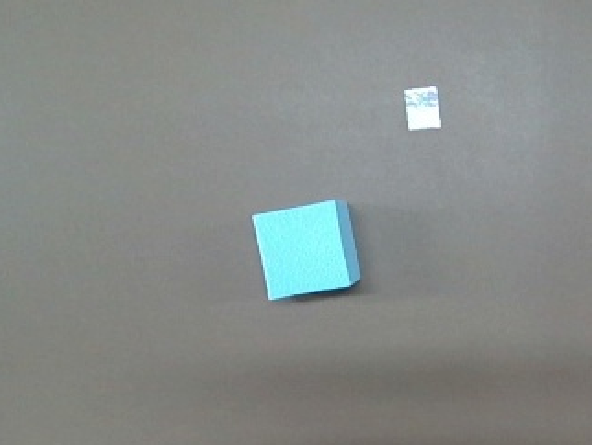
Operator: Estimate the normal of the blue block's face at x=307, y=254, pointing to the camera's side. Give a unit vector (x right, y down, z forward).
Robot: x=-0.25, y=0.03, z=-0.97
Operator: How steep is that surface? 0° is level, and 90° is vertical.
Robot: 3°
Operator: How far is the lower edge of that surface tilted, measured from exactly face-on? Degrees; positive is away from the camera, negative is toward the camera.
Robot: 4
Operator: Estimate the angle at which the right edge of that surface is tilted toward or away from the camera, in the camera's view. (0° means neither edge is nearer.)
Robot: 13° toward the camera
